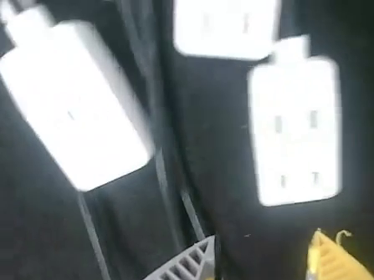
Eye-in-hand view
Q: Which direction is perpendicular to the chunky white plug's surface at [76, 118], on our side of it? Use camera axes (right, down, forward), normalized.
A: (-0.18, 0.27, -0.95)
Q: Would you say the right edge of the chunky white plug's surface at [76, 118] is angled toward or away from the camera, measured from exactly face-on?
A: toward
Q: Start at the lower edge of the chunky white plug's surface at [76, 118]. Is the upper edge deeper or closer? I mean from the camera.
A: closer
